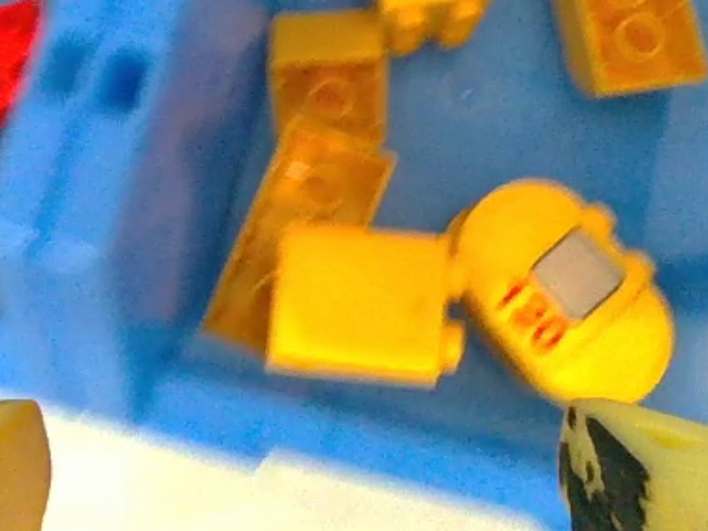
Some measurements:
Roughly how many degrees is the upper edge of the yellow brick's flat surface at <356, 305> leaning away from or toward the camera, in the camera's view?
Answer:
2° away
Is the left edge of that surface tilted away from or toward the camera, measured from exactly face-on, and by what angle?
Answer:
2° toward
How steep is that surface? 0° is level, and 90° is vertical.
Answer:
4°
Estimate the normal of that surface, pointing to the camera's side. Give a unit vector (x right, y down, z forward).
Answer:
(0.03, -0.09, -1.00)
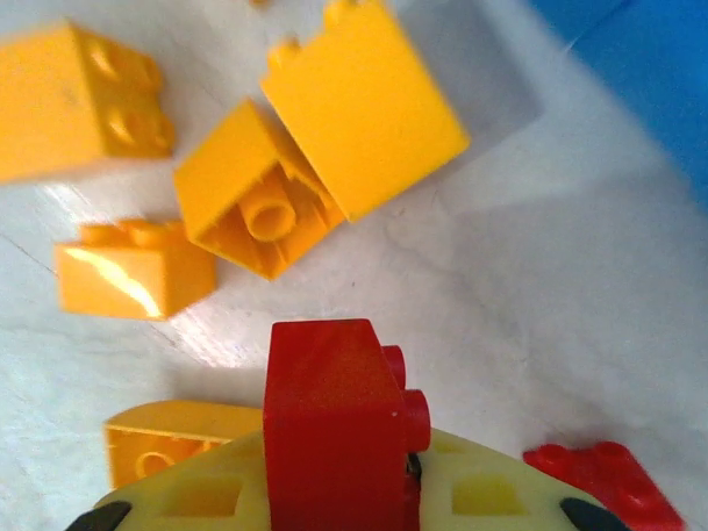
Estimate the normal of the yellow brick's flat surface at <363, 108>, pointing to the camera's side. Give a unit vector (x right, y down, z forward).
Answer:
(-0.12, 0.12, -0.99)
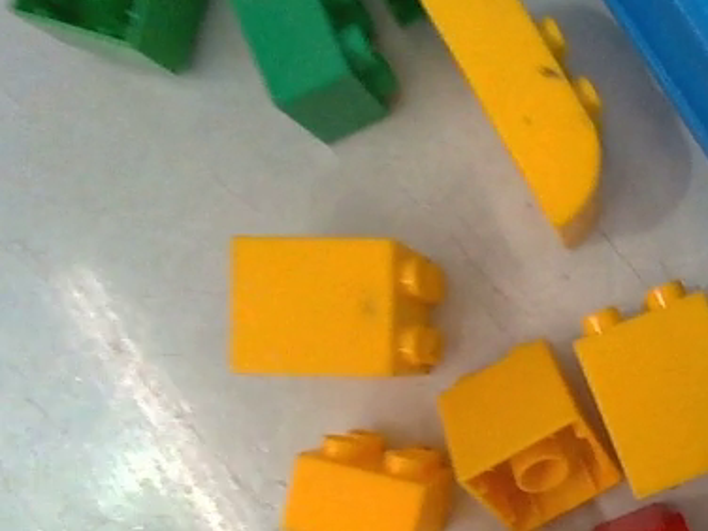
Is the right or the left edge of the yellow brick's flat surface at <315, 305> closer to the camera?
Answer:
right
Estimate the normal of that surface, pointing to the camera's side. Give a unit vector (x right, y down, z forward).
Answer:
(-0.35, -0.16, -0.92)
